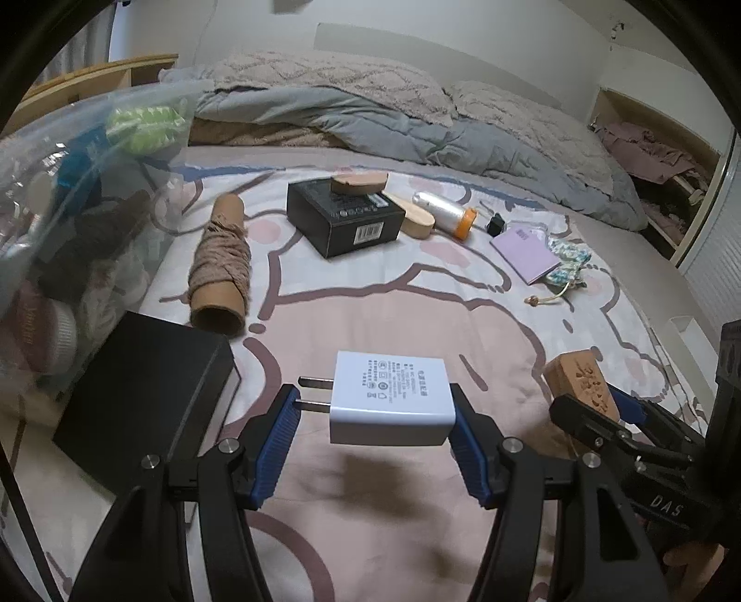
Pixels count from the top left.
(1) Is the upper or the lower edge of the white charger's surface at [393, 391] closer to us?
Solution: the lower edge
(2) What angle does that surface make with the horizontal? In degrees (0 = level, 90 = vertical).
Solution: 9 degrees
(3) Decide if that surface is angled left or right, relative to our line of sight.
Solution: right
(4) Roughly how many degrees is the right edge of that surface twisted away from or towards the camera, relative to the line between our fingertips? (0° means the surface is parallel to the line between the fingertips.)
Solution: 4 degrees away from the camera
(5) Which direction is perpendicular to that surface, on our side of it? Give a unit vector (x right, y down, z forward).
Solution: x=0.09, y=-0.81, z=-0.58
